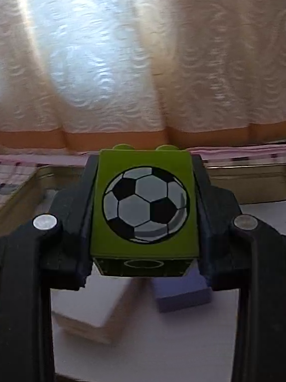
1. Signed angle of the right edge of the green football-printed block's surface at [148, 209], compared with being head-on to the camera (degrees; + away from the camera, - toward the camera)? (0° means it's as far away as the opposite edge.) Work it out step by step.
Normal (right, down, forward): (0.00, -0.43, -0.91)
Result: 1
